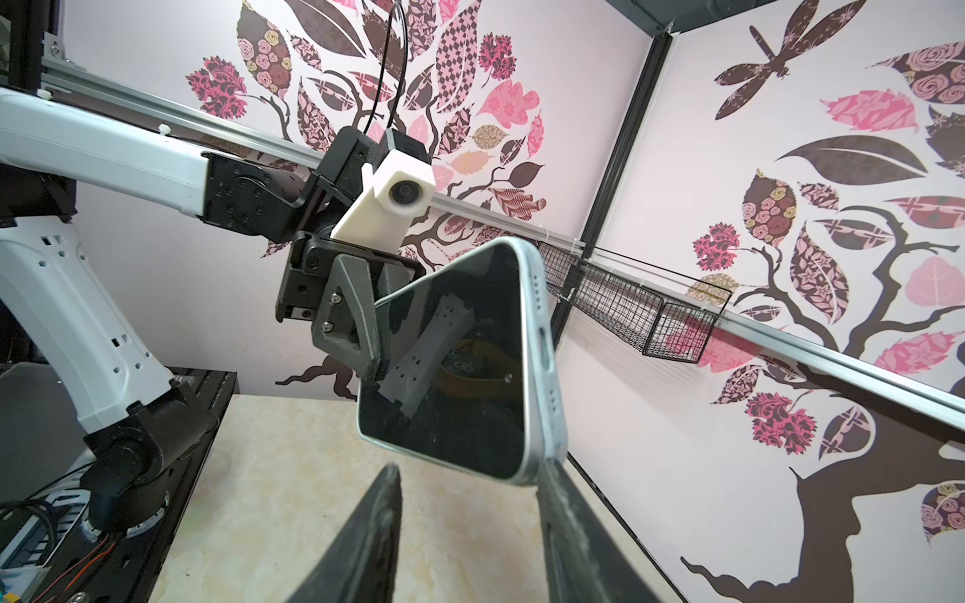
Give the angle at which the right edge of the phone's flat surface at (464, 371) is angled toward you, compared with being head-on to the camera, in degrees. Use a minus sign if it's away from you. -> 56
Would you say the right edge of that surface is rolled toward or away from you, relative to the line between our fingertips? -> Toward me.
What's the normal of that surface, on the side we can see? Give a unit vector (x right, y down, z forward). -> (-0.80, -0.16, -0.58)
